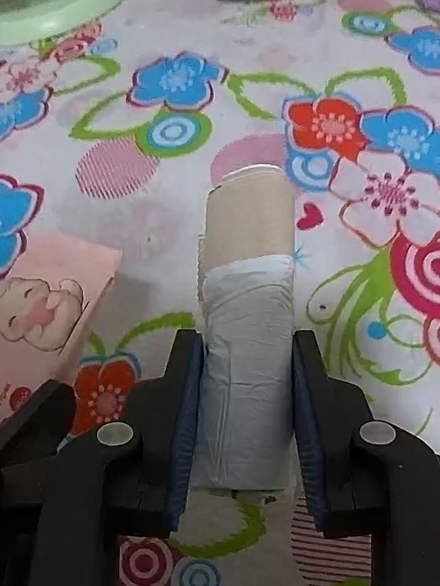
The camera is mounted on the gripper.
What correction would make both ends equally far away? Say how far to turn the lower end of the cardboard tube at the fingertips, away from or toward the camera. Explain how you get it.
Ends: lower (242, 502); upper (254, 163)
Axis, upper to lower (right, down, forward): (-0.06, 0.93, -0.35)
Result: Turn it away from the camera by 18 degrees
